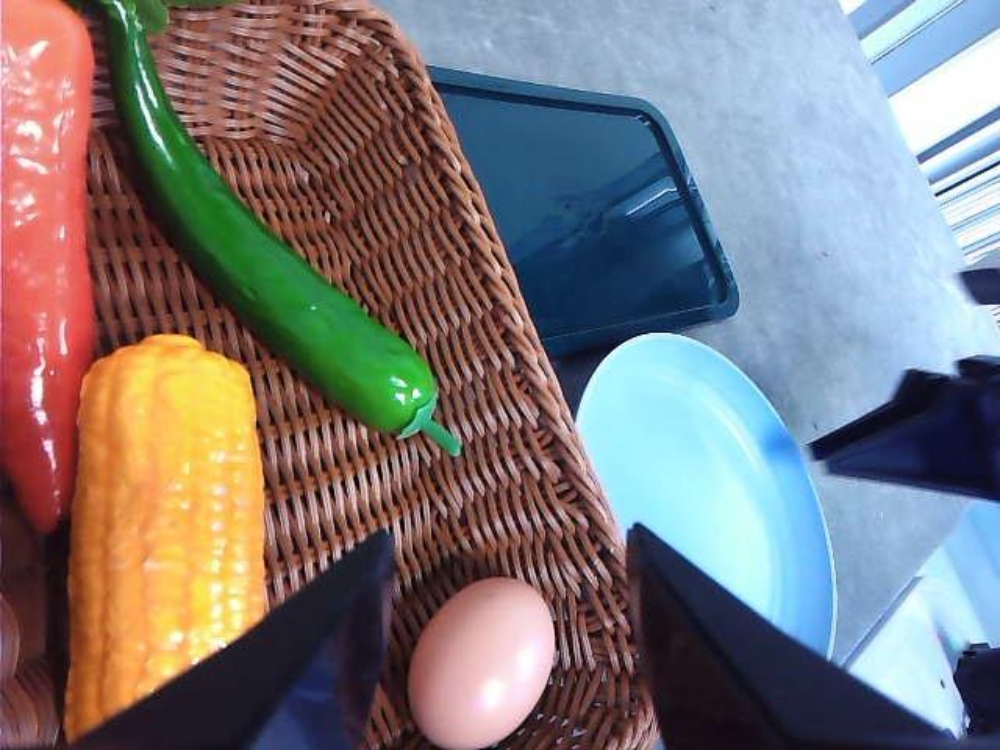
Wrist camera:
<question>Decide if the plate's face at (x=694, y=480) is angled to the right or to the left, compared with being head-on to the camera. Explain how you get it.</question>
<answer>Normal (right, down, forward): x=0.58, y=-0.34, z=-0.74
Result: To the right</answer>
